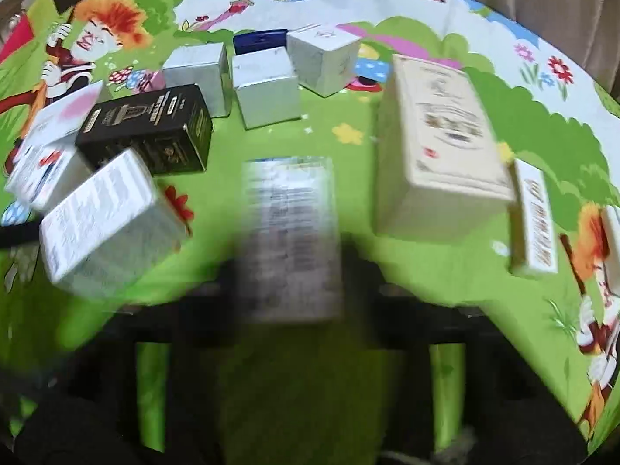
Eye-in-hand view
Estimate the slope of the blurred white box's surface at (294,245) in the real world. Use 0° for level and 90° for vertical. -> 2°
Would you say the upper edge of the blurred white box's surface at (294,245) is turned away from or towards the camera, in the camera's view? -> away from the camera
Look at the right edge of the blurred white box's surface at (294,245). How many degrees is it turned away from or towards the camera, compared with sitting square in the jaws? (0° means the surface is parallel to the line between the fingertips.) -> 0°
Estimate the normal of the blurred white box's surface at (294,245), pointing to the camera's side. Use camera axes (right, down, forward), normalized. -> (0.03, -0.36, -0.93)
